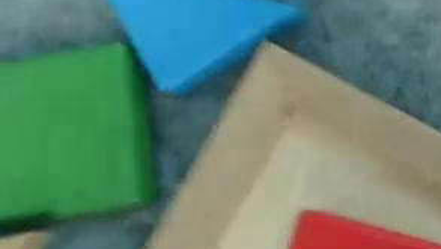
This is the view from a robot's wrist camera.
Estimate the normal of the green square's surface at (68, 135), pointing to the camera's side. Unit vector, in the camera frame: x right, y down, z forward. [-0.38, -0.11, -0.92]
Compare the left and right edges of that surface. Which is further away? the left edge
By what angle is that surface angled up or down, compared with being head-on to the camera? up by 6 deg
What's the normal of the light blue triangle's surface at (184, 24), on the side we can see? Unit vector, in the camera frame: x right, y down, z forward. [-0.39, -0.15, -0.91]
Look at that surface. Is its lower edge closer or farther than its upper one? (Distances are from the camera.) closer
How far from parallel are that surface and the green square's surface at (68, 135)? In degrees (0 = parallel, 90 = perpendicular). 2 deg
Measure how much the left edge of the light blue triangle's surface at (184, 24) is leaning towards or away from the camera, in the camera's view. away from the camera by 26 deg
